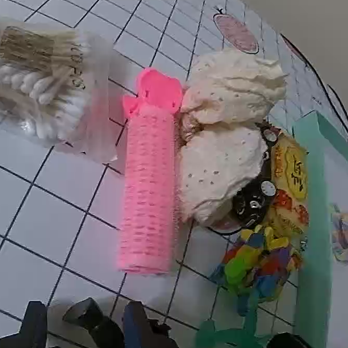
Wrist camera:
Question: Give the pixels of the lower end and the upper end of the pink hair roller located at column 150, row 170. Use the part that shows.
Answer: column 144, row 273 and column 152, row 68

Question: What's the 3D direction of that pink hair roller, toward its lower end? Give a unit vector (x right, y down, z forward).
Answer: [-0.02, 0.89, -0.45]

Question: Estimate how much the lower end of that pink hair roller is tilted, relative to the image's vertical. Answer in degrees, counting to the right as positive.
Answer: -2

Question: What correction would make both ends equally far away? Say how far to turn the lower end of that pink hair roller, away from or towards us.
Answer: turn it 30° away from us

